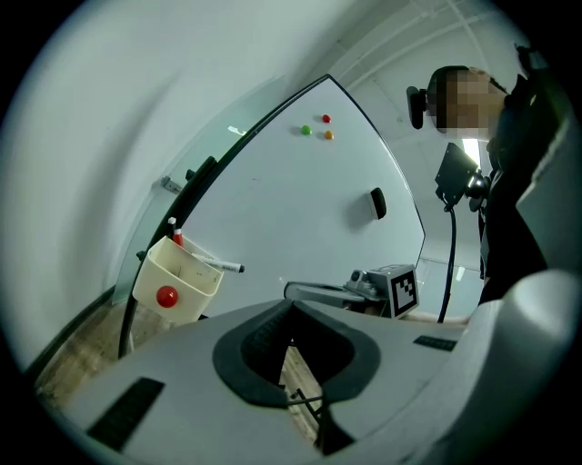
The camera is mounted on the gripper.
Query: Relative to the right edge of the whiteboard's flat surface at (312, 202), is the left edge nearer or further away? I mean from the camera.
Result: Nearer.
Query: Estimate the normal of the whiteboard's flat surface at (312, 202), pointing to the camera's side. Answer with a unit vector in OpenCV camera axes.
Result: x=0.41, y=0.08, z=-0.91
